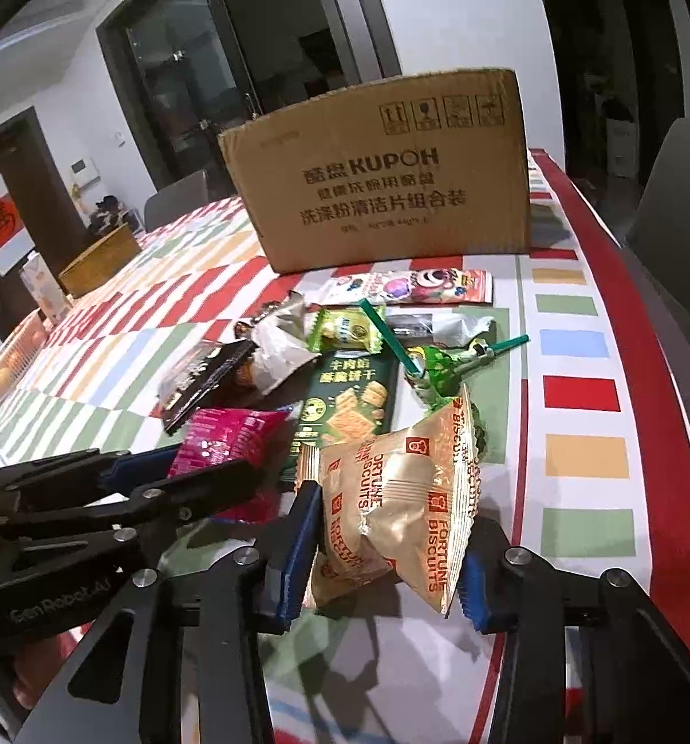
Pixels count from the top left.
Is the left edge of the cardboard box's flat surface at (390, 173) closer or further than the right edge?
Further
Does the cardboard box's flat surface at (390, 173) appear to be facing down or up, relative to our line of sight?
Down
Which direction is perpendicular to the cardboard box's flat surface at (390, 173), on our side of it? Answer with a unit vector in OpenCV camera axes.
(-0.27, 0.75, -0.60)
